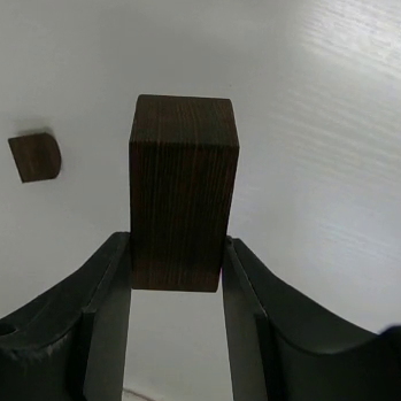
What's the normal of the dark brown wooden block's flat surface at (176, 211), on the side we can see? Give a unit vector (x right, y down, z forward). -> x=0.04, y=0.63, z=-0.78
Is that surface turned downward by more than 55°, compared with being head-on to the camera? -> No
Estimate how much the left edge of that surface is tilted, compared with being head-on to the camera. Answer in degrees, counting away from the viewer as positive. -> 0
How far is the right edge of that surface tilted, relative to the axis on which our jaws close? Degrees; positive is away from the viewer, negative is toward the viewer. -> 0
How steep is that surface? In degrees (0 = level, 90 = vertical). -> 19°
